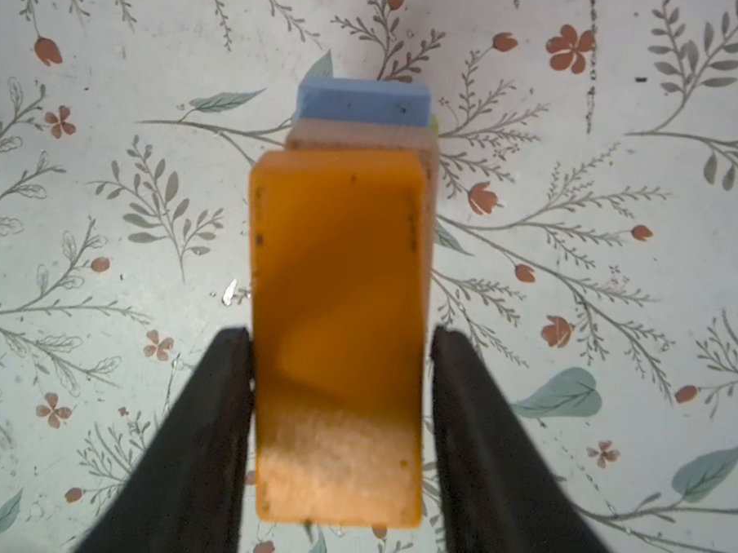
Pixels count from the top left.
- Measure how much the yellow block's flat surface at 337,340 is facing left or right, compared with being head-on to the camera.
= 4° left
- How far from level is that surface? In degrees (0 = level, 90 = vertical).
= 2°
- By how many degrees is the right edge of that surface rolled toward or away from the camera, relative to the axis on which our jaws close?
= 4° toward
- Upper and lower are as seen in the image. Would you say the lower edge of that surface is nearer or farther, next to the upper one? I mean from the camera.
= farther
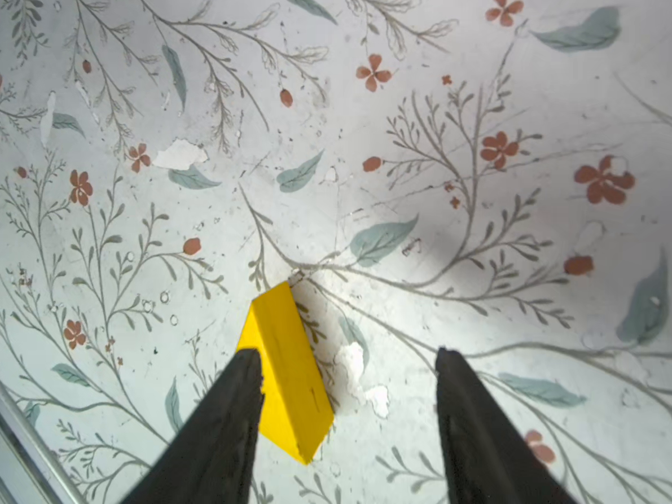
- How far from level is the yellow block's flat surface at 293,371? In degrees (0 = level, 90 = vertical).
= 86°
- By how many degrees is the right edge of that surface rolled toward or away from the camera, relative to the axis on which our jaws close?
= 57° away
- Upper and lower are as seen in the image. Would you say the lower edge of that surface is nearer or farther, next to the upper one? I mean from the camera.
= nearer
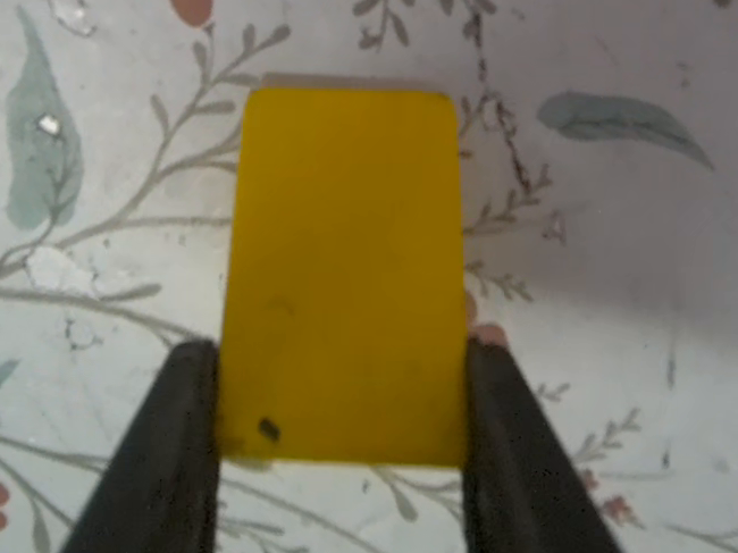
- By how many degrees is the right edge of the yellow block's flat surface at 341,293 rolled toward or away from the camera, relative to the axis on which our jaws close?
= 2° toward
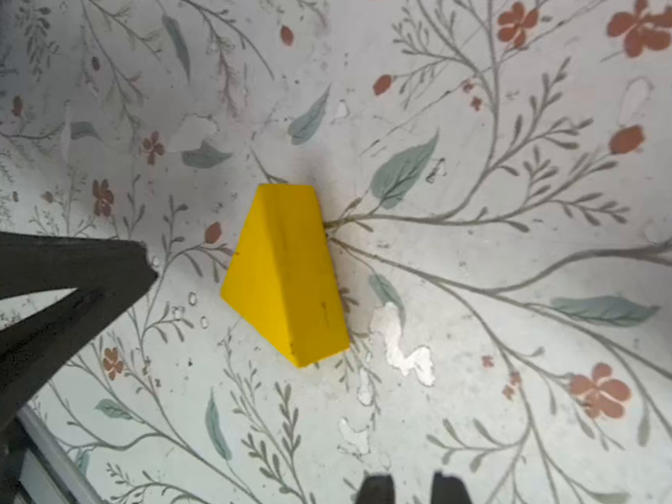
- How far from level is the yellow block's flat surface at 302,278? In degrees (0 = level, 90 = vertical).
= 88°
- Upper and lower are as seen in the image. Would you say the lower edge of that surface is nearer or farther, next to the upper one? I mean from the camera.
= nearer
